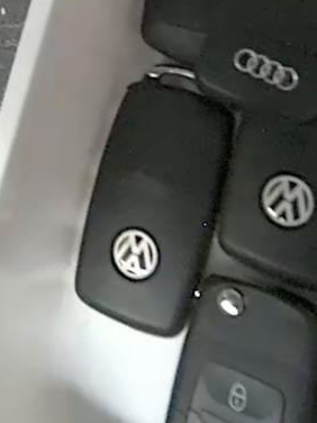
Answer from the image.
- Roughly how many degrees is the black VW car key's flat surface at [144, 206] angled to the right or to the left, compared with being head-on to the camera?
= 9 degrees to the left
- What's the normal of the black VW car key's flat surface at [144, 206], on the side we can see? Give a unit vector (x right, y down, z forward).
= [-0.14, -0.01, -0.99]
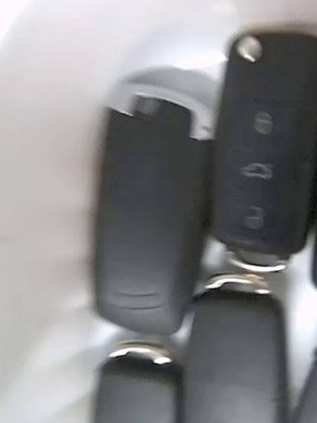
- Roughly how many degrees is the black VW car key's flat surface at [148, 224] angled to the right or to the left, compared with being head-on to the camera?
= 22 degrees to the left
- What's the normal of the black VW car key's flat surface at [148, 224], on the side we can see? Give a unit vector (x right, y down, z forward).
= [-0.35, 0.04, -0.94]
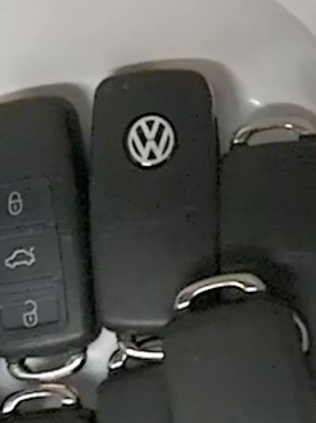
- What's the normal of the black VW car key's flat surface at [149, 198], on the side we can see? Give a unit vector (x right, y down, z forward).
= [-0.25, -0.02, -0.97]
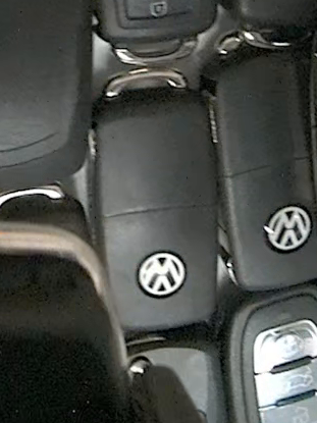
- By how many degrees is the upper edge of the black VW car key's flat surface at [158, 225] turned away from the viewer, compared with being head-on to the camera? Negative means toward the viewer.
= -28
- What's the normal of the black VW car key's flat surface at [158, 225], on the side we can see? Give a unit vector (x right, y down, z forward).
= [0.28, 0.44, -0.86]
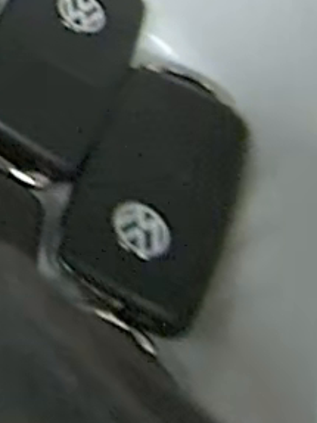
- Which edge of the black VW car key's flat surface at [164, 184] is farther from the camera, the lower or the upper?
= The upper edge
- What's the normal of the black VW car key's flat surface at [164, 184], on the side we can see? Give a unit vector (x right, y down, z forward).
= [0.32, -0.32, -0.89]
